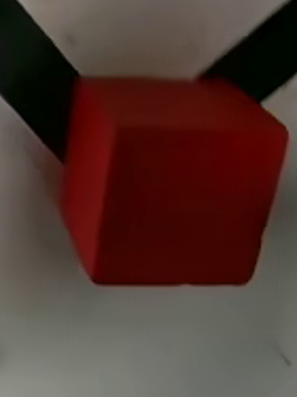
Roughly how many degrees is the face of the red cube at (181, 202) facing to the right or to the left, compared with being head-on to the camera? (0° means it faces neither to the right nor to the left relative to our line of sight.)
Right by 21 degrees.
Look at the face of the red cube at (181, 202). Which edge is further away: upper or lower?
Lower.
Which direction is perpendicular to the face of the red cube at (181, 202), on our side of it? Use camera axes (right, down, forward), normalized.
[0.30, 0.38, -0.88]
